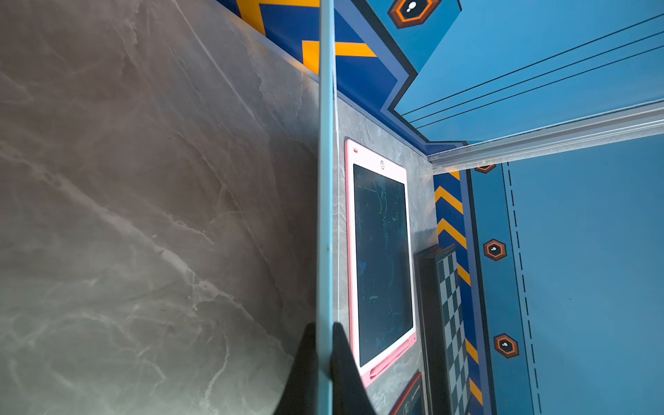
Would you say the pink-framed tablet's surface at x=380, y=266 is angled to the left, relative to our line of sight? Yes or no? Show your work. Normal (right, down, forward): x=0.77, y=-0.10, z=-0.63
Result: no
